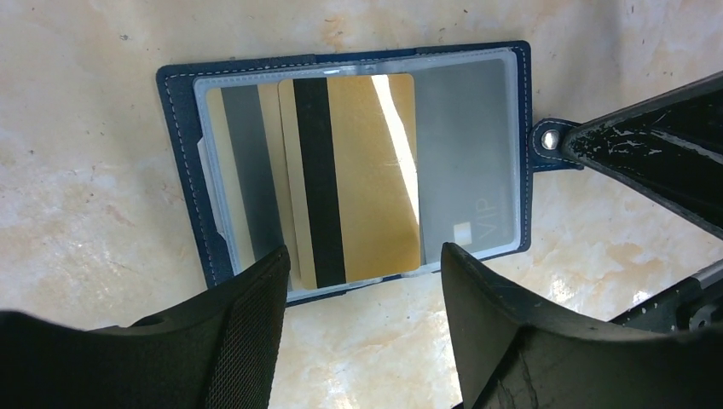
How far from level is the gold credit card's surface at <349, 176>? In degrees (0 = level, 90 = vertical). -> 2 degrees.
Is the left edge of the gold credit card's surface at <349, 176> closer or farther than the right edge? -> Closer.
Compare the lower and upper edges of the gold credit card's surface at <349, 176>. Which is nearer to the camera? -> The upper edge.
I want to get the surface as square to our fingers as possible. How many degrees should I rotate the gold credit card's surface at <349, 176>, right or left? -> Turn it left by 19 degrees.
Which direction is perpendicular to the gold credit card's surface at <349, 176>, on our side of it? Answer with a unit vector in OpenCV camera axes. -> x=0.25, y=0.22, z=-0.94
